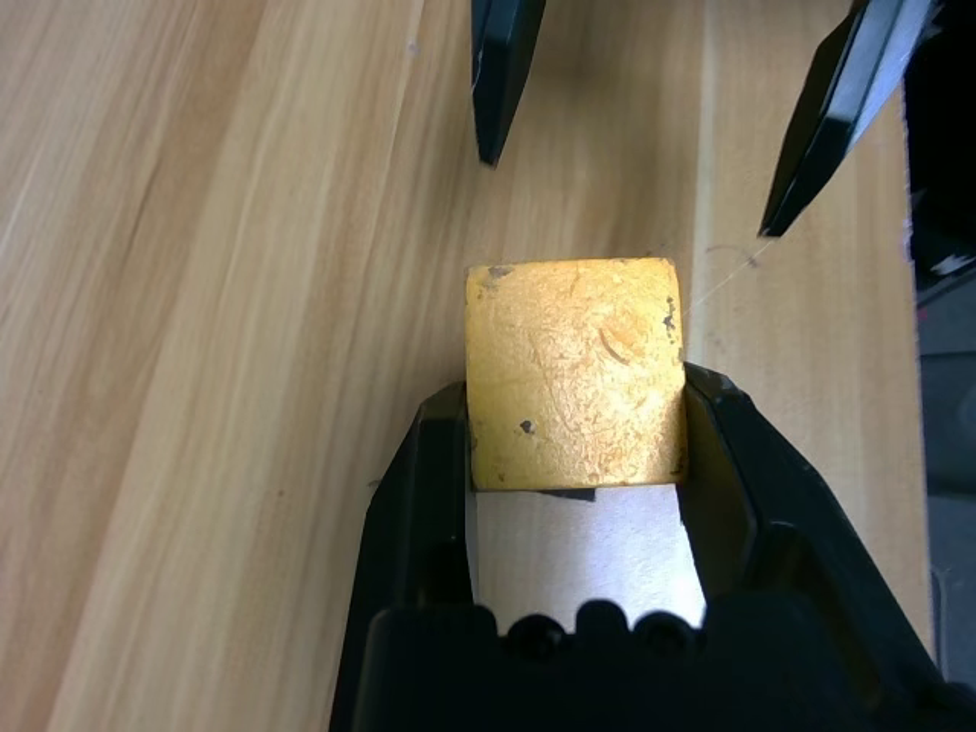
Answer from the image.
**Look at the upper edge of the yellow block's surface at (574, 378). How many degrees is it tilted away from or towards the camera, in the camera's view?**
6 degrees away from the camera

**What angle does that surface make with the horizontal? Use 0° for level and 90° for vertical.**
7 degrees

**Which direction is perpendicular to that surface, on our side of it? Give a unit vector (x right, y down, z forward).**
(-0.03, -0.13, -0.99)

